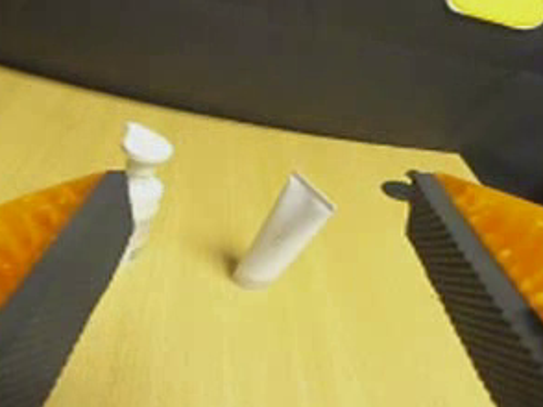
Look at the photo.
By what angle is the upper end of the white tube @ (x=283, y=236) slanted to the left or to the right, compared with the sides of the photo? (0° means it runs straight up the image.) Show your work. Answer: Ends: upper (x=319, y=183); lower (x=246, y=287)
Result: Right by 35 degrees.
